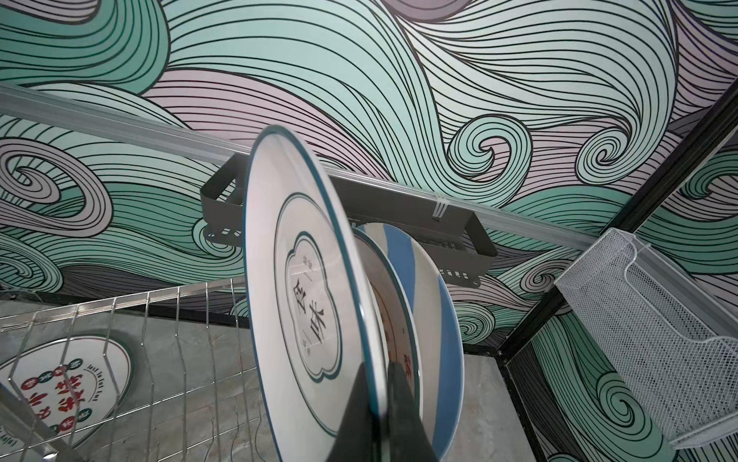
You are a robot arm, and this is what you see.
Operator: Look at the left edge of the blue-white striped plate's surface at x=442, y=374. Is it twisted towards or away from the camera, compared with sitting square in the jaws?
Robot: Away from the camera
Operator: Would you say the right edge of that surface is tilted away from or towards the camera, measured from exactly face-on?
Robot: Towards the camera
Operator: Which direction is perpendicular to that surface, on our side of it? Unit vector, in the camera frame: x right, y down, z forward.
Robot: (-0.86, -0.12, -0.50)
